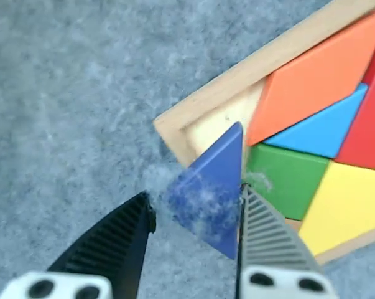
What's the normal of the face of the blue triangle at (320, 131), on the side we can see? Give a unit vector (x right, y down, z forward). x=0.00, y=0.37, z=-0.93
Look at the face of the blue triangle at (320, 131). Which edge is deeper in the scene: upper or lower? lower
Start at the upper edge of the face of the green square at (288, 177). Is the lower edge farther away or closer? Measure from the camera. farther away
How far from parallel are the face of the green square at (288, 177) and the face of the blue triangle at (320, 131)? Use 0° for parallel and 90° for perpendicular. 3°
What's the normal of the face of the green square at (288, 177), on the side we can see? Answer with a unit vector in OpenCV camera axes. x=-0.03, y=0.40, z=-0.91
